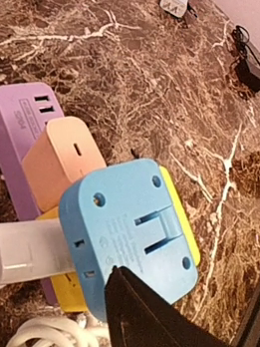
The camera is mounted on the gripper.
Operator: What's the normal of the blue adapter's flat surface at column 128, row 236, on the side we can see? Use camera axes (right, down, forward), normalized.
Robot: x=0.64, y=-0.36, z=-0.68
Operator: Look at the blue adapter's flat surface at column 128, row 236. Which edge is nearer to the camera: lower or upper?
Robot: lower
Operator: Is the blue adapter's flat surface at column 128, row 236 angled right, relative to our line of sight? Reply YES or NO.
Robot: YES
